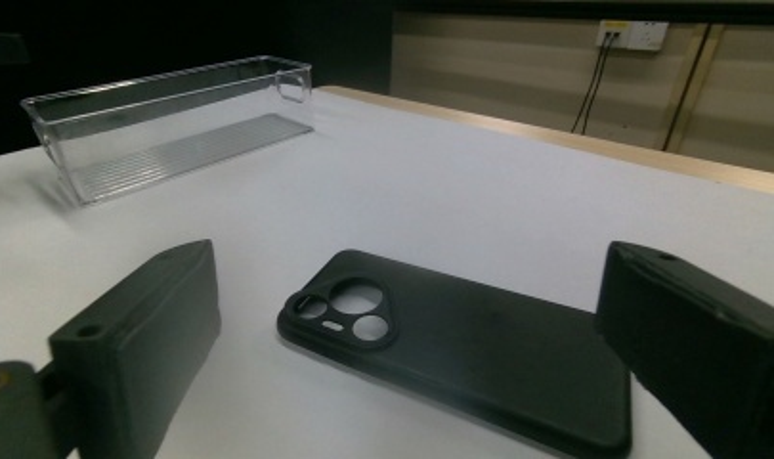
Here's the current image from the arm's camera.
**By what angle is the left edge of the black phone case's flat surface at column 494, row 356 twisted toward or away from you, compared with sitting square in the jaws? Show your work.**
Normal (right, down, forward): x=-0.01, y=-0.83, z=-0.56
Line between the fingertips: x=1.00, y=0.01, z=0.05
Result: Away by 2°

